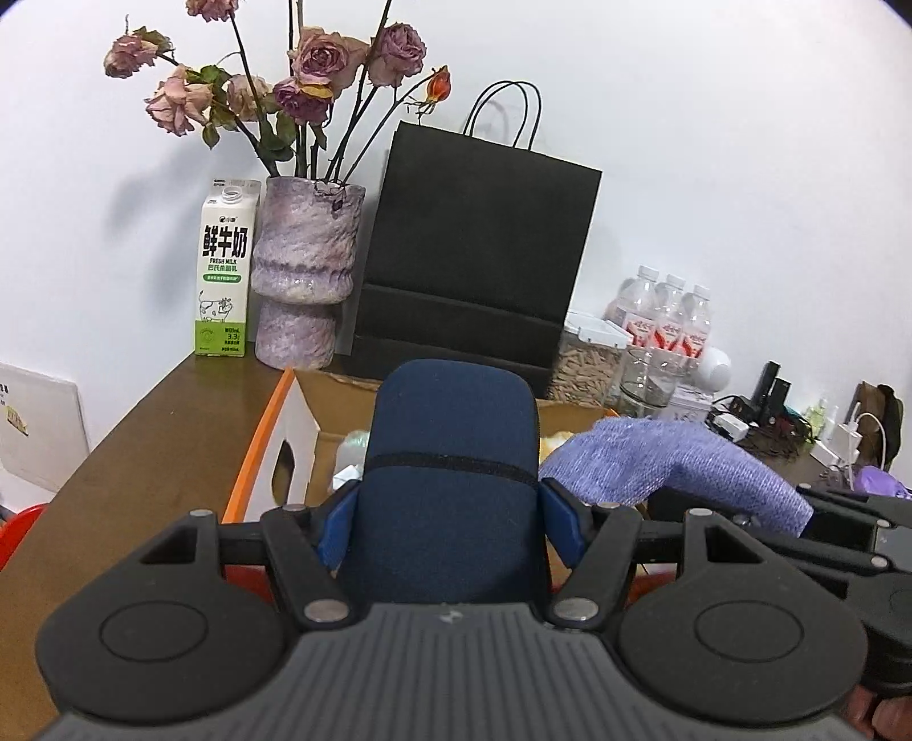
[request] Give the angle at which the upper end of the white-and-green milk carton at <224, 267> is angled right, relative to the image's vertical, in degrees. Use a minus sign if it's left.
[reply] 3
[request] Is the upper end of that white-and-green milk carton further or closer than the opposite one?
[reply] closer
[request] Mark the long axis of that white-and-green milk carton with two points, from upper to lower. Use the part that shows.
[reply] <232, 178> and <222, 357>
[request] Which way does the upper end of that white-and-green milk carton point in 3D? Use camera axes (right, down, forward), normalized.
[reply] [0.18, -0.92, -0.34]
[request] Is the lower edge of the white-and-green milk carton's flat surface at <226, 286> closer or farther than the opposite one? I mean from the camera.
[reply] farther
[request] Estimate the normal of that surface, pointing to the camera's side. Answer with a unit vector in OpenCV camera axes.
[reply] [0.36, 0.40, -0.85]
